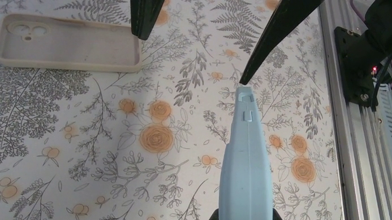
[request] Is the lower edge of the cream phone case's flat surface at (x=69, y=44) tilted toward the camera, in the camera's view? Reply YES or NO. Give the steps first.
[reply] Normal (right, down, forward): x=0.18, y=-0.54, z=-0.82
Result: YES
